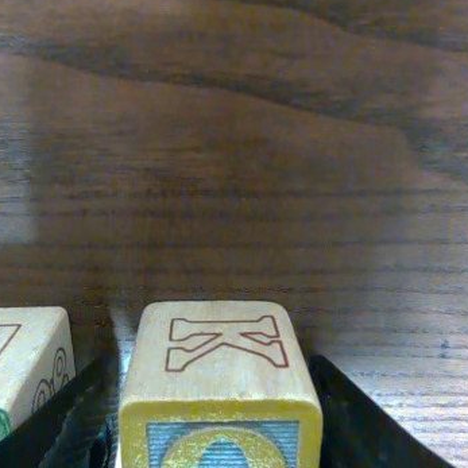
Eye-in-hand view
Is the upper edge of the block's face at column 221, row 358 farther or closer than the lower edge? Farther.
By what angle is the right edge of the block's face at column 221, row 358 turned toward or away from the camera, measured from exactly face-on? 1° away.
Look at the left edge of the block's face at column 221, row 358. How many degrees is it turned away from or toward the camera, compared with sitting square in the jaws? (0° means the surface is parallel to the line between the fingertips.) 1° away.
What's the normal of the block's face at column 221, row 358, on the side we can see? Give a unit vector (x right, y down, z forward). (0.02, -0.93, -0.36)
